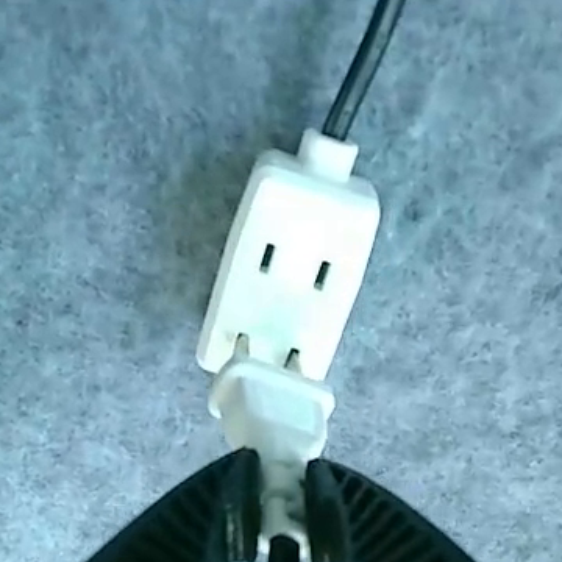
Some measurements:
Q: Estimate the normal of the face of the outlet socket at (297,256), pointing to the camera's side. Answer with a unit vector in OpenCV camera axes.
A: x=0.00, y=0.31, z=-0.95
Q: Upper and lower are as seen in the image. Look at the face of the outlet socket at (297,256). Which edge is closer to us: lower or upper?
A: upper
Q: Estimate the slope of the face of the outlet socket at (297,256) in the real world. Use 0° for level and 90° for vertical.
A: 2°
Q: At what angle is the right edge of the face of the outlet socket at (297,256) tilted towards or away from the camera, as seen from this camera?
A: away by 1°
